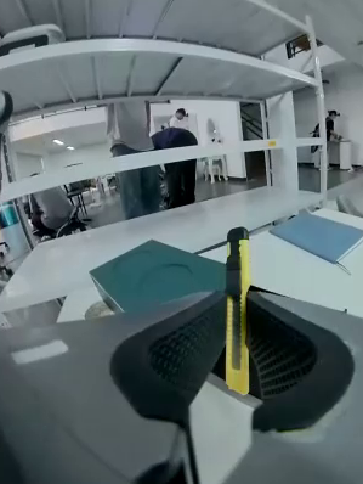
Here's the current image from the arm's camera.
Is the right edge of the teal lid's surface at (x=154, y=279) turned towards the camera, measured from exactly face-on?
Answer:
Yes.
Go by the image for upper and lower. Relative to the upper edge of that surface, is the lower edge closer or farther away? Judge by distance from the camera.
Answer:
Closer.
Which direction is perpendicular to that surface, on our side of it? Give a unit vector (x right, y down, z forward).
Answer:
x=-0.22, y=-0.87, z=-0.44
